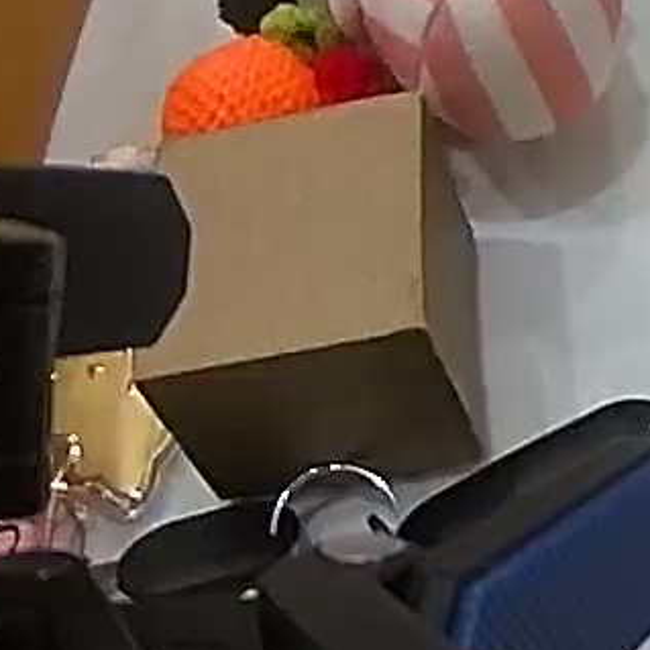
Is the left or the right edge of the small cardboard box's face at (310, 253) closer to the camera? Right
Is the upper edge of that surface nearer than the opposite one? No
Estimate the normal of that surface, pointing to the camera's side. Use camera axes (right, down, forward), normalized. x=-0.32, y=-0.57, z=-0.76
